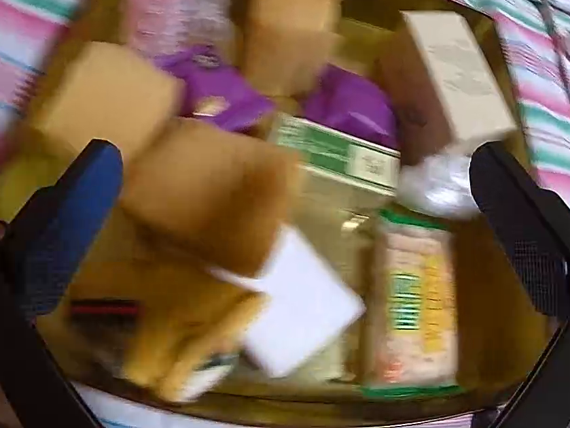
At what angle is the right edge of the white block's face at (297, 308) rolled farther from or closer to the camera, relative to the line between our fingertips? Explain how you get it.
Normal (right, down, forward): [0.34, -0.26, -0.90]
Line between the fingertips: [1.00, 0.00, -0.01]
Result: 20° farther from the camera
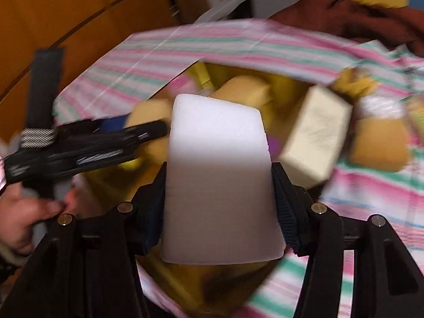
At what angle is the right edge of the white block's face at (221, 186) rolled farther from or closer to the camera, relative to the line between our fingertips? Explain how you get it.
Normal (right, down, forward): [0.23, -0.40, -0.89]
Line between the fingertips: [1.00, 0.01, -0.04]
Result: 15° farther from the camera
